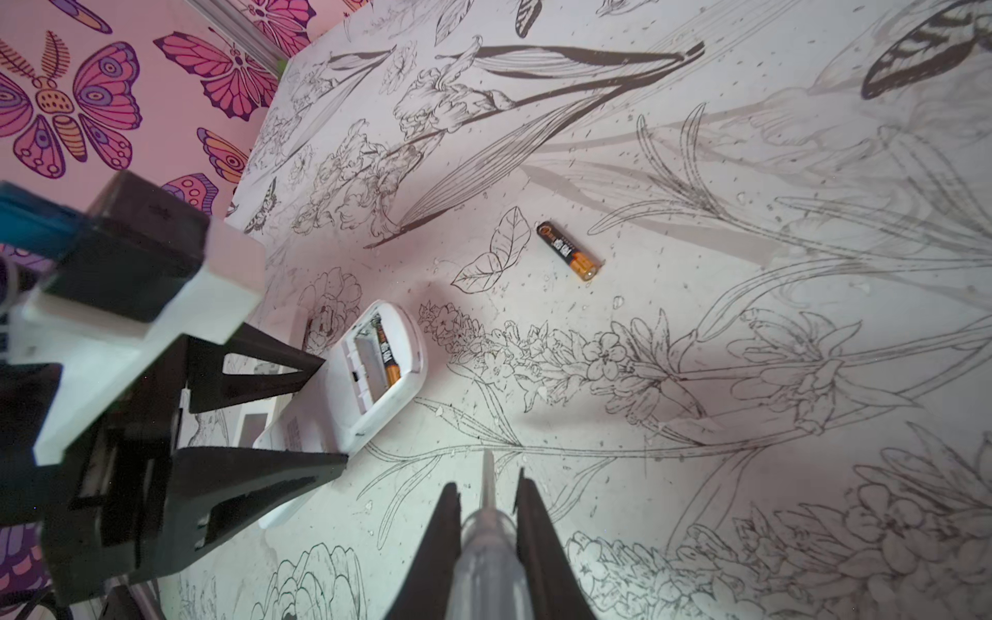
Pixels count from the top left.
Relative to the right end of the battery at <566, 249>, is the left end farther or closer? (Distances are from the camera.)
farther
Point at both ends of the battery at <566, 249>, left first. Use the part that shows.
<539, 223> and <594, 276>
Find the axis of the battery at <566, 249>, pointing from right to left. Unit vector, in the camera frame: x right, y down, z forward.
[-0.52, -0.66, 0.55]
